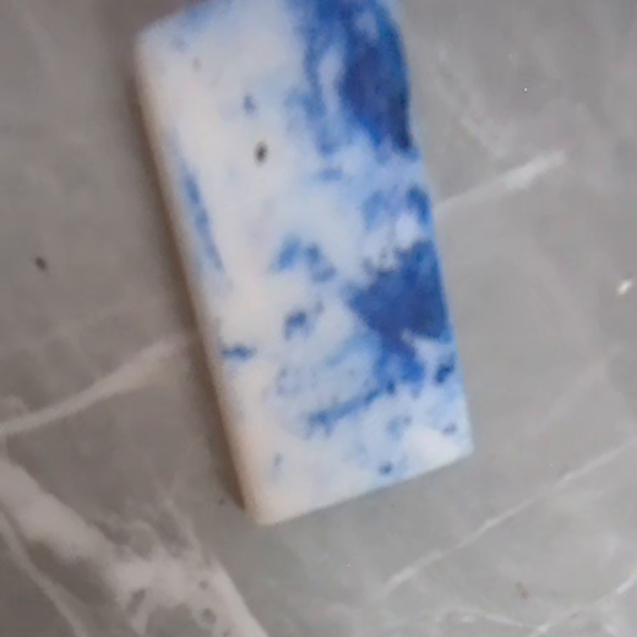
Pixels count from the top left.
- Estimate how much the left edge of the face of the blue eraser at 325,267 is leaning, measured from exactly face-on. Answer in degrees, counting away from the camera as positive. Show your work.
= Normal (right, down, forward): [0.23, -0.10, -0.97]
Result: -14
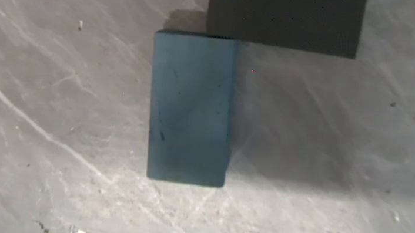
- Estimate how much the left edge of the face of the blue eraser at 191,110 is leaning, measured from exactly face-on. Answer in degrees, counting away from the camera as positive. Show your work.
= Normal (right, down, forward): [-0.12, 0.30, -0.95]
Result: 9
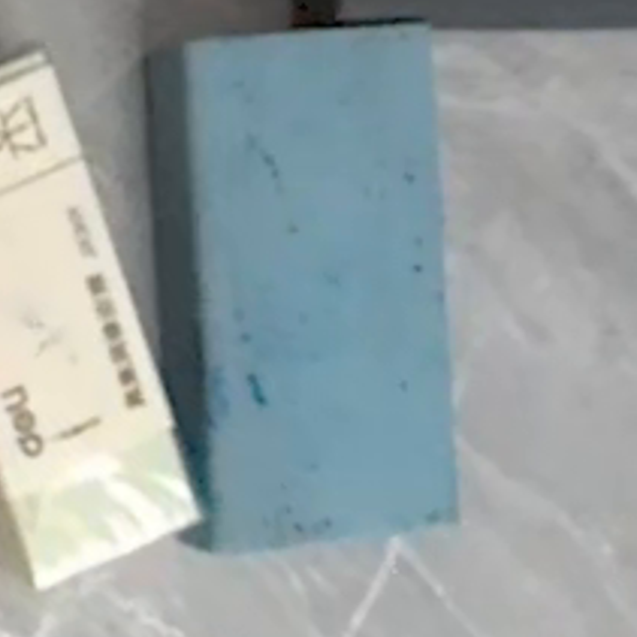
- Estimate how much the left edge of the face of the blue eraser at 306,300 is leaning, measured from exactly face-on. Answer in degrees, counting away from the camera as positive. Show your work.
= Normal (right, down, forward): [0.46, 0.04, -0.89]
Result: -27
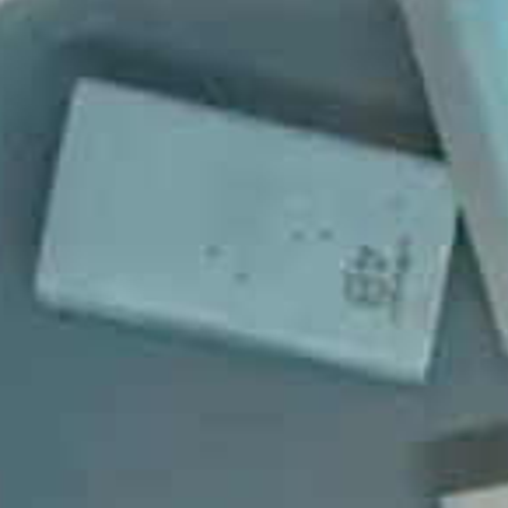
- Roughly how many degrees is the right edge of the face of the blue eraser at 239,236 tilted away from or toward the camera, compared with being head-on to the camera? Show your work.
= Normal (right, down, forward): [-0.04, -0.22, -0.97]
Result: Toward by 3°
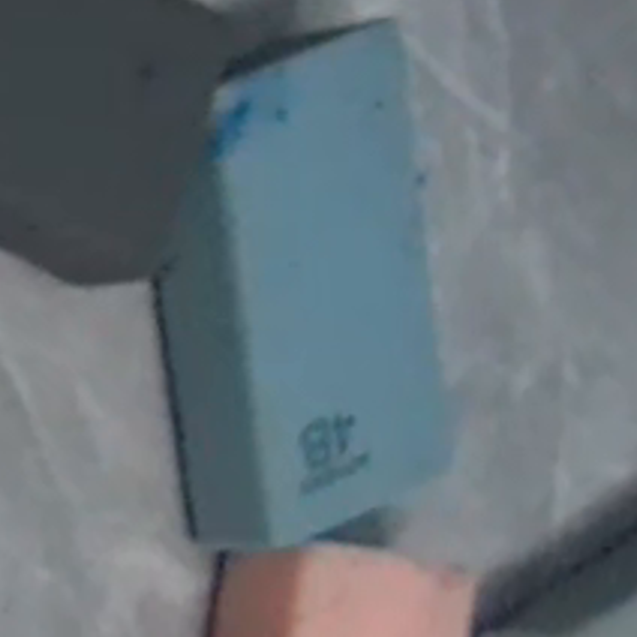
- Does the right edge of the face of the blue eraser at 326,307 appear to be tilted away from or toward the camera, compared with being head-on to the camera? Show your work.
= Normal (right, down, forward): [0.80, -0.02, -0.60]
Result: Away
